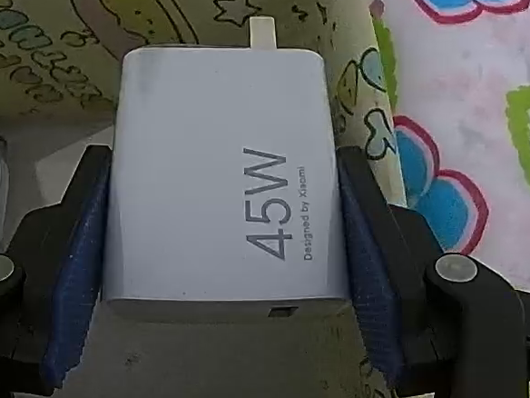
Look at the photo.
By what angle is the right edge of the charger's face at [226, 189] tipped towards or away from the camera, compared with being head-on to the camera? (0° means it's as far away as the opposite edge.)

0°

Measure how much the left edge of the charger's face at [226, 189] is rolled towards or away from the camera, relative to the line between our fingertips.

1° away

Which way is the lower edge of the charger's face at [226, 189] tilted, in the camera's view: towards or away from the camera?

towards

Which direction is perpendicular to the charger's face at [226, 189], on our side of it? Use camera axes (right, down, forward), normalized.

(0.06, -0.30, -0.95)

